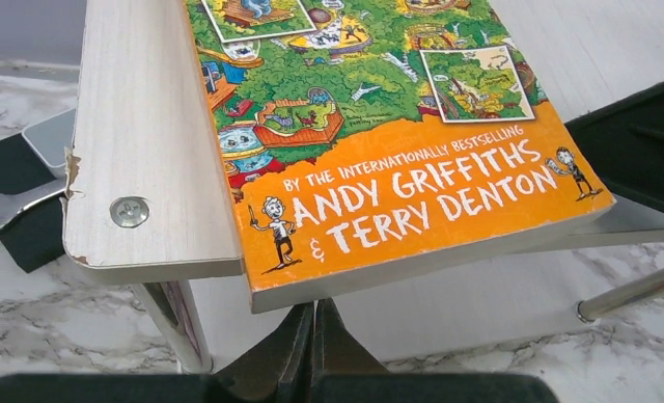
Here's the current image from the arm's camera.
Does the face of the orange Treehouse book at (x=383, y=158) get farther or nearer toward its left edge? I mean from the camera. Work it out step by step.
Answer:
Normal (right, down, forward): x=0.13, y=-0.51, z=-0.85
Result: nearer
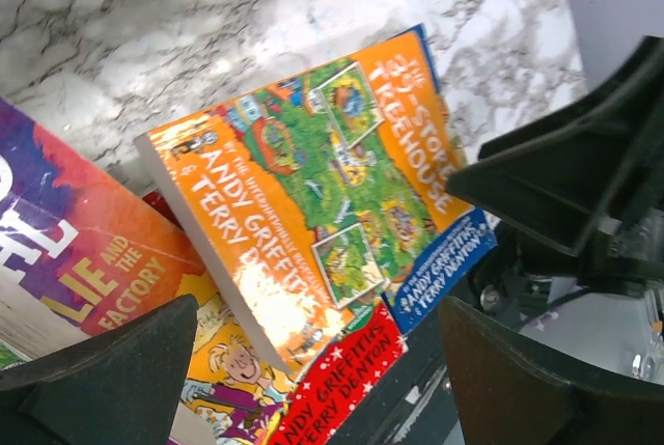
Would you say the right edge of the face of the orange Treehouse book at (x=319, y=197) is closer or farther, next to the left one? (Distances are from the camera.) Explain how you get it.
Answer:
Normal (right, down, forward): x=0.63, y=-0.09, z=-0.78
Result: farther
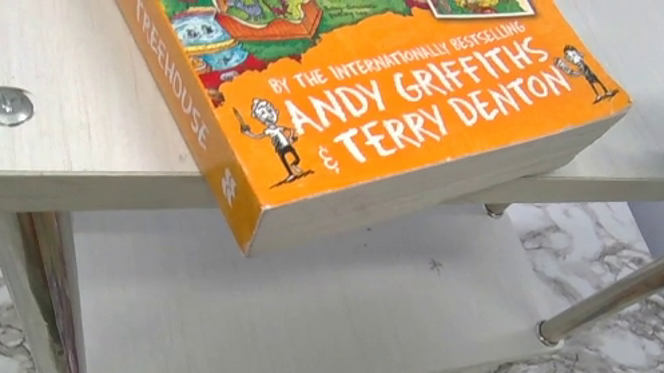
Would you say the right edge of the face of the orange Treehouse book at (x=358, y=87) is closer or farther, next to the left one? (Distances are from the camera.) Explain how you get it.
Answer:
Normal (right, down, forward): x=0.30, y=-0.59, z=-0.75
Result: farther
